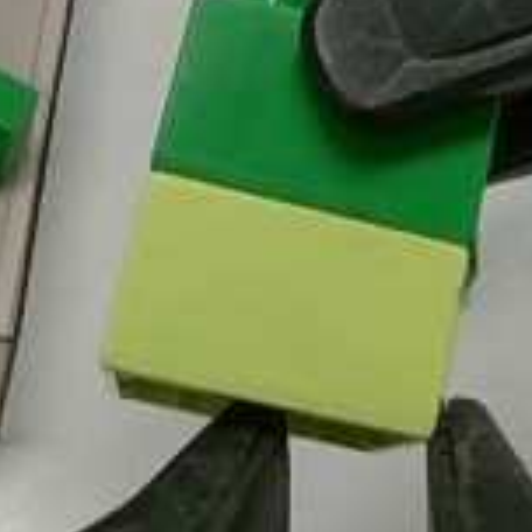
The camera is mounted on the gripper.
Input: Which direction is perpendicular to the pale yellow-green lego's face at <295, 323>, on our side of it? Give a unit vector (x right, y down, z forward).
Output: [0.00, -0.19, -0.98]
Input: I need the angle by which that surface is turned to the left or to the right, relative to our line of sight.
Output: 1 deg right
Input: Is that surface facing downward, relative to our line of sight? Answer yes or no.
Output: No
